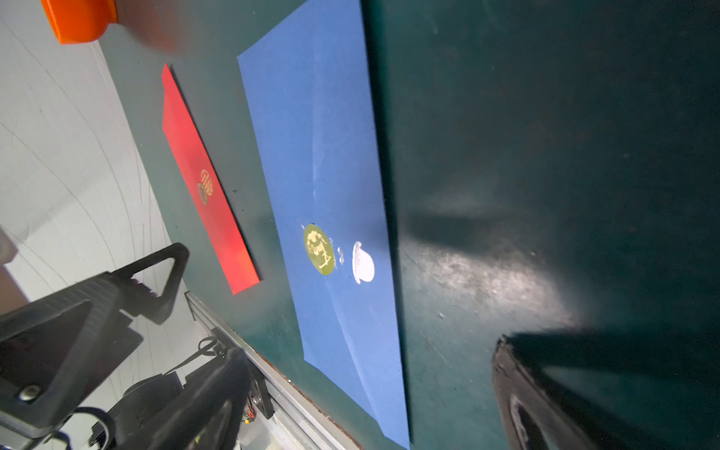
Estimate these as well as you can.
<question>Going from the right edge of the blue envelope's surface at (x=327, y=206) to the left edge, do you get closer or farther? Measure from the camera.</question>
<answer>farther</answer>
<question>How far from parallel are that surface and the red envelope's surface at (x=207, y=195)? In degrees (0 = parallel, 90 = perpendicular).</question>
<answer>1°</answer>
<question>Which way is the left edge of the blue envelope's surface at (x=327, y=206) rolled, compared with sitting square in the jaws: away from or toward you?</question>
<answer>away</answer>
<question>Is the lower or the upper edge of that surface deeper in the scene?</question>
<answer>lower</answer>
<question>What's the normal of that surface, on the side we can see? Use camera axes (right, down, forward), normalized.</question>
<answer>[-0.68, 0.29, -0.67]</answer>
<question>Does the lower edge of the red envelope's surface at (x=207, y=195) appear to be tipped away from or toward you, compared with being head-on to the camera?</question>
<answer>away</answer>
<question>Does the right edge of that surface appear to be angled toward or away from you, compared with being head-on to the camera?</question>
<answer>toward</answer>
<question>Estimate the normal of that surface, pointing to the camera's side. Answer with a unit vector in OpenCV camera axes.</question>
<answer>[-0.67, 0.30, -0.68]</answer>
